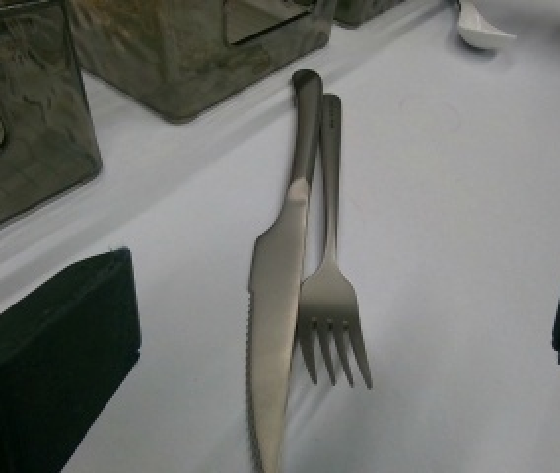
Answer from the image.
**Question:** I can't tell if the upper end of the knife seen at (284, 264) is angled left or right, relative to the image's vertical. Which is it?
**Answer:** Right

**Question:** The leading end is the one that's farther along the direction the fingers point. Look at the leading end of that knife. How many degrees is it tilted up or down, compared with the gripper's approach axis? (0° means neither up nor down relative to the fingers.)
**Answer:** Up by 32 deg

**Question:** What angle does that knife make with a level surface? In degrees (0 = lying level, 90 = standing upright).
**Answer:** 1 deg

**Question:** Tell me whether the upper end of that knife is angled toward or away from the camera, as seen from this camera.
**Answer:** Away from the camera

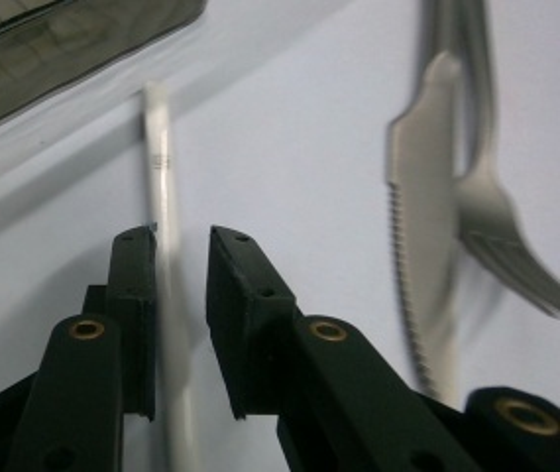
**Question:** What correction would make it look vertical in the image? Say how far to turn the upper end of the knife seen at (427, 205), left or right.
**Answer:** Turn it left by 2 deg

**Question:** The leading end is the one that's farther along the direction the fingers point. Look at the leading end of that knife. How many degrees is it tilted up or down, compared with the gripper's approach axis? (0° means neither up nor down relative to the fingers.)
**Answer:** Up by 48 deg

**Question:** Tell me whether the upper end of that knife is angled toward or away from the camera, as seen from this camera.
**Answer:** Away from the camera

